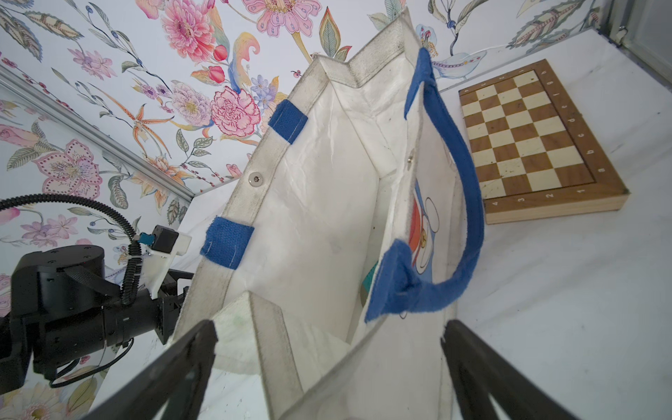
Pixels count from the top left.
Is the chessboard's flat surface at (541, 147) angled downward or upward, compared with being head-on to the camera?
up
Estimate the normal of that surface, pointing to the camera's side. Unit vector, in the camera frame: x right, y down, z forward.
[-0.50, -0.50, -0.71]
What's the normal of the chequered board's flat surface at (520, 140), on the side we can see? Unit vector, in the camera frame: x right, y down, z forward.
[-0.51, -0.50, -0.70]
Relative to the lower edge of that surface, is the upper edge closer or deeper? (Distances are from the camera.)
deeper
